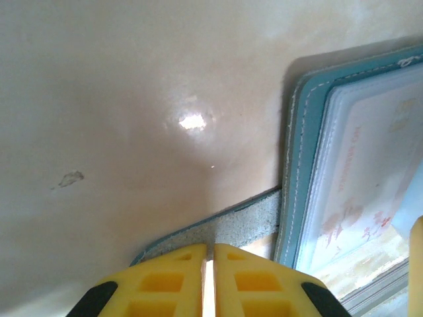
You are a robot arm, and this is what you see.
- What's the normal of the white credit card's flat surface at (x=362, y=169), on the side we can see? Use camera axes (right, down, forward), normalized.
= x=0.44, y=0.48, z=-0.76
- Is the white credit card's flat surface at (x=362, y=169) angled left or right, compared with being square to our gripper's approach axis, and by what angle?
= 26 degrees right
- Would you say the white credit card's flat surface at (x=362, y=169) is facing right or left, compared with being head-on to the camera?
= Right
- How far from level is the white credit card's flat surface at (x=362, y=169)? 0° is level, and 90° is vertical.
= 1 degree
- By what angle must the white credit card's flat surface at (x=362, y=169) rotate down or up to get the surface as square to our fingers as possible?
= Turn it 6 degrees up
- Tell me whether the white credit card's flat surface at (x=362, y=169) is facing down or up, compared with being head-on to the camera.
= Down
